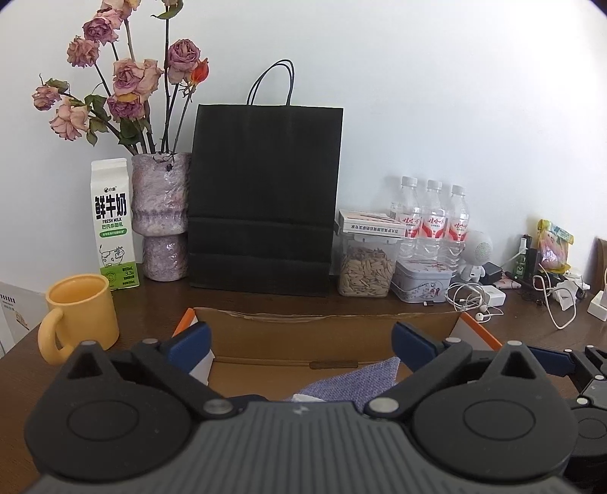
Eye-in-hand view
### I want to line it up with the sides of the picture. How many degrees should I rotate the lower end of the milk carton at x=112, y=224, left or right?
turn it 6° left

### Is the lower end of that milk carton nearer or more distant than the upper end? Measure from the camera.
more distant

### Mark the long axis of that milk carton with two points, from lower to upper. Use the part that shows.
x=122, y=289 and x=108, y=159

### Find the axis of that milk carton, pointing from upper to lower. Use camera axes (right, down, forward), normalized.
x=-0.02, y=0.96, z=0.27

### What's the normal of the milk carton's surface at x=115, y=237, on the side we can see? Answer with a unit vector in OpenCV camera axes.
x=0.64, y=0.24, z=-0.73

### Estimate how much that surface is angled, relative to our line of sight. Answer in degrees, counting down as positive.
12

